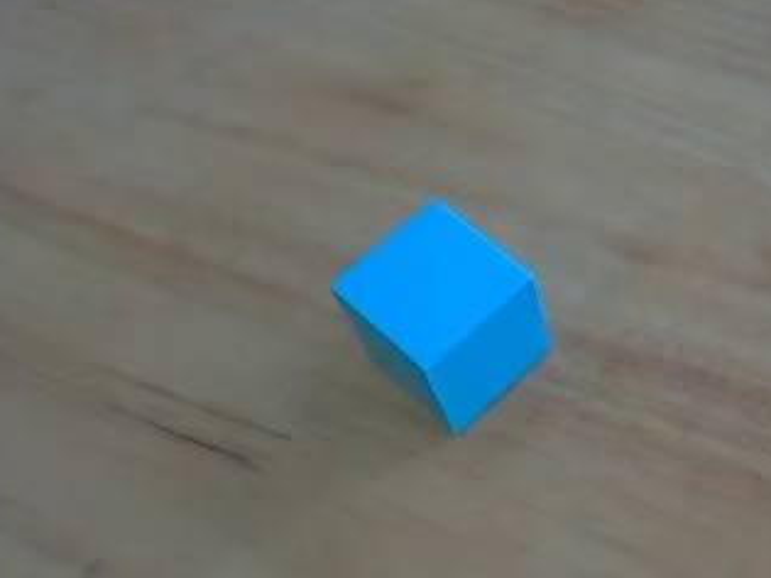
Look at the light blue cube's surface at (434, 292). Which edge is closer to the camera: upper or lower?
The lower edge.

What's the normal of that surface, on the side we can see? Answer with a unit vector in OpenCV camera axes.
x=-0.25, y=-0.52, z=-0.82

